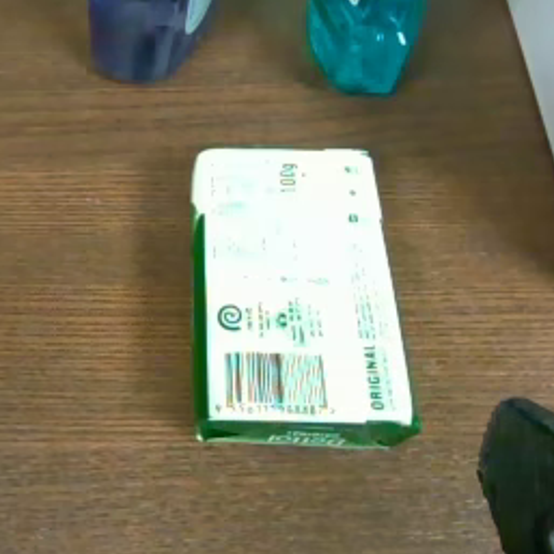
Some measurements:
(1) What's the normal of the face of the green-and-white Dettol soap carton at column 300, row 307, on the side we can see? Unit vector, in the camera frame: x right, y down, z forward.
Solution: [0.13, -0.45, -0.88]
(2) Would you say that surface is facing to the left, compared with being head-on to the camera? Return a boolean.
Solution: False
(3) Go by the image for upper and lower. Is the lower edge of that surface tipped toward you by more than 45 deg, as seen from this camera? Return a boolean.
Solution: False
